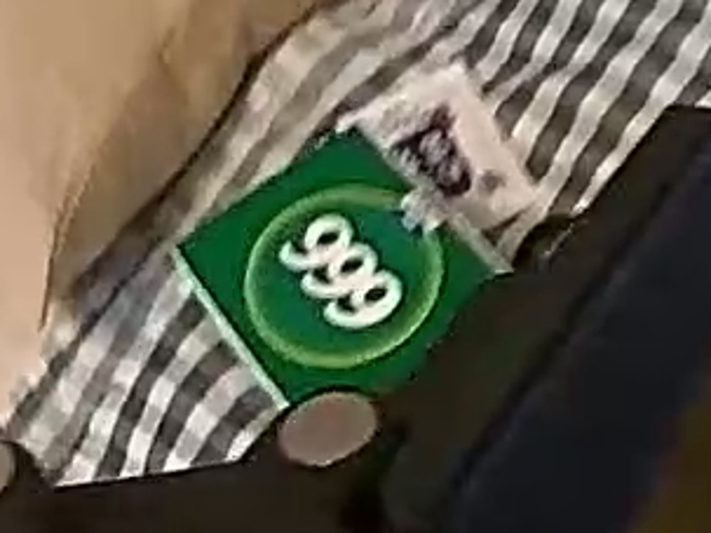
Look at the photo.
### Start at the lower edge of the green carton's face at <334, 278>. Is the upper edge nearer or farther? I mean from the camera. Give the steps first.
Normal (right, down, forward): (-0.26, -0.59, -0.76)
Result: farther

